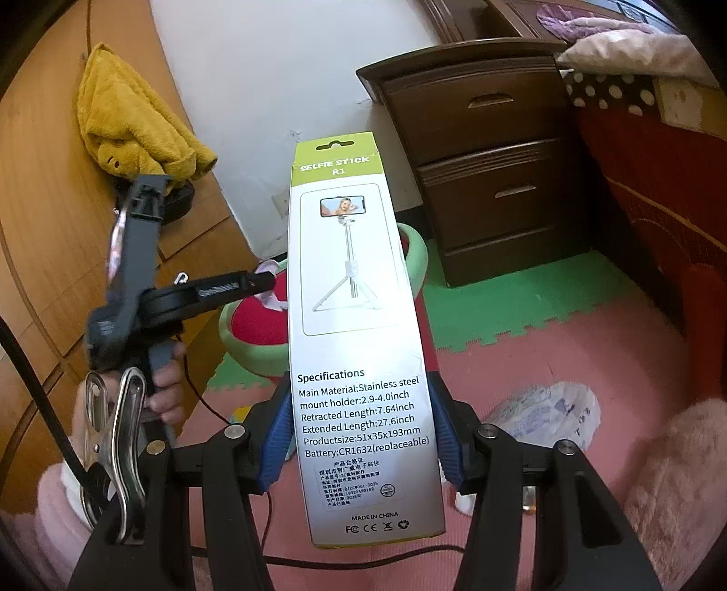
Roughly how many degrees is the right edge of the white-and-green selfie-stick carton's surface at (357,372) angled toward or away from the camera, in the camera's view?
3° toward

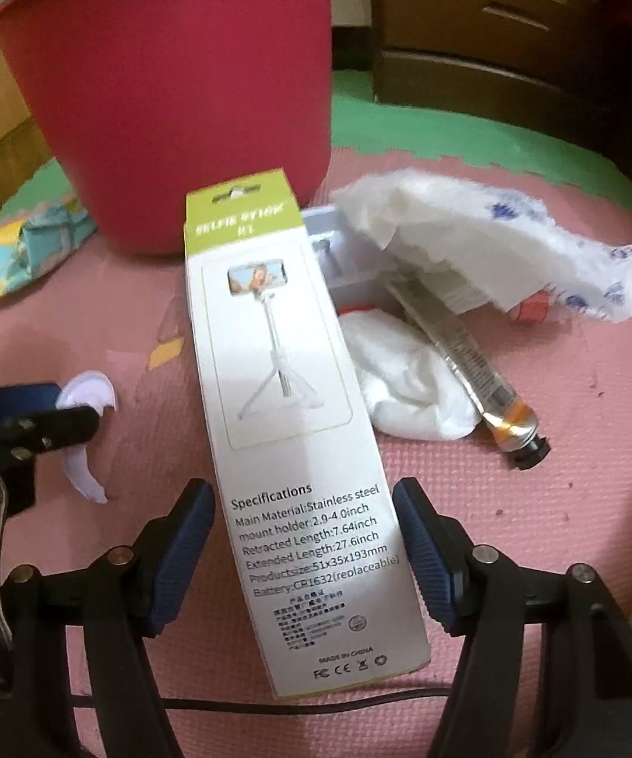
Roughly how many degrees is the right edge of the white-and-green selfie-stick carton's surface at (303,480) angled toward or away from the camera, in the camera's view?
2° toward

